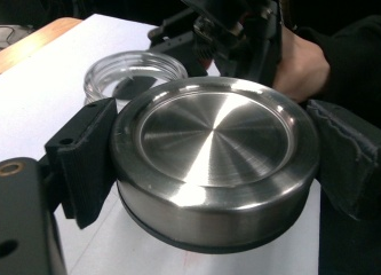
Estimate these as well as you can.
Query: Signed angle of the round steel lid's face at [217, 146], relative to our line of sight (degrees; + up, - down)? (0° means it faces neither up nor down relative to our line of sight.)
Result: 38
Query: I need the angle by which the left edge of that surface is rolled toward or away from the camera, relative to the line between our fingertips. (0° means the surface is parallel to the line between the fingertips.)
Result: Away by 1 degree.
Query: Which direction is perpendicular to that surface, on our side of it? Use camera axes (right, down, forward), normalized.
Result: [-0.03, -0.65, -0.76]
